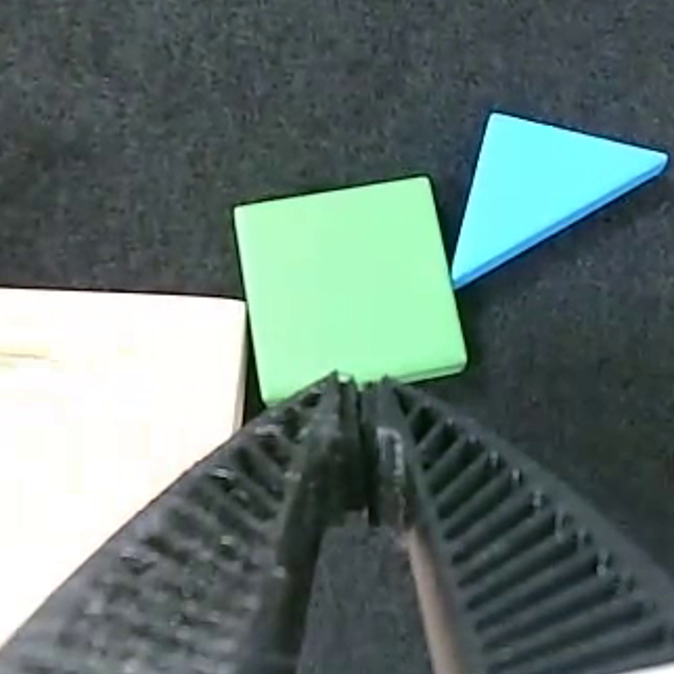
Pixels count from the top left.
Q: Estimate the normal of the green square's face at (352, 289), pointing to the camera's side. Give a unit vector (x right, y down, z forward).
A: (-0.06, -0.23, -0.97)
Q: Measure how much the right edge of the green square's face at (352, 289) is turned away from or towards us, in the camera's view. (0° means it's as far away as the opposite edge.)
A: Towards by 3 deg.
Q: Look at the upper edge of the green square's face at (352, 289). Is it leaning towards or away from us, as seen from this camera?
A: Away.
